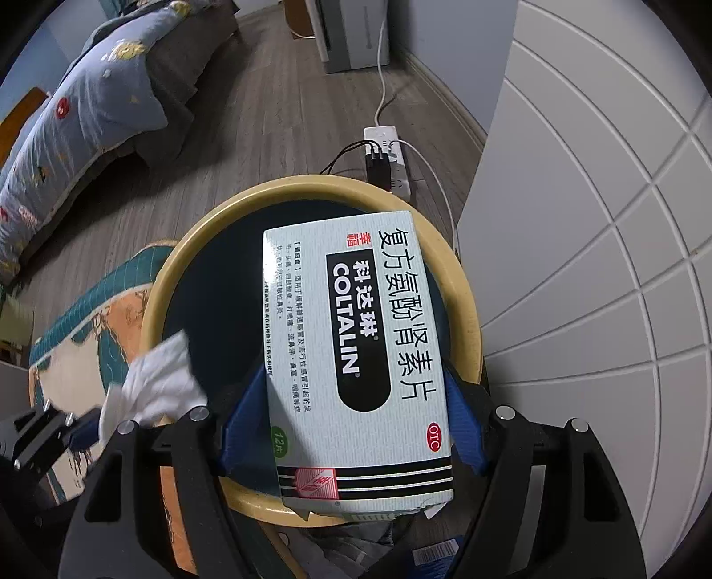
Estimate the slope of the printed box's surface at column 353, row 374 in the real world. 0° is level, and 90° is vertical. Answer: 2 degrees
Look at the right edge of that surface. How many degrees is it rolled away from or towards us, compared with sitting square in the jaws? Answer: 7 degrees towards
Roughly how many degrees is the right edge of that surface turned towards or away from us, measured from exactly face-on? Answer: 7 degrees towards
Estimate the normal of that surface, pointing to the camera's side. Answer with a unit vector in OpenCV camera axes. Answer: x=-0.11, y=-0.31, z=-0.95
